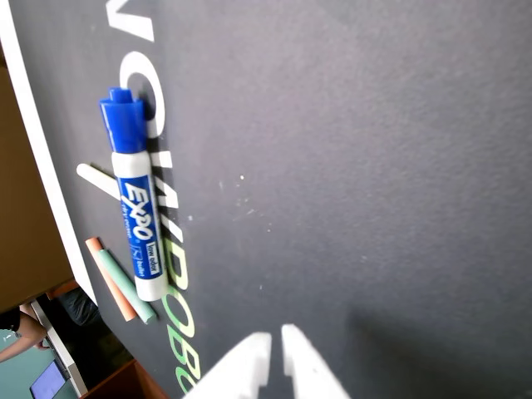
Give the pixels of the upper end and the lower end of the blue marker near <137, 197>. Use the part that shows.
<118, 88> and <154, 300>
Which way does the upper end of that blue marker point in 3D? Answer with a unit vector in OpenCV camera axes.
[0.04, -0.91, -0.42]
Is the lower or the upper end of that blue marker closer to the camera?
the upper end
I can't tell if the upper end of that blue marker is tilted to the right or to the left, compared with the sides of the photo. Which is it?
to the left
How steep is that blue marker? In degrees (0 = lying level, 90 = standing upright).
1°
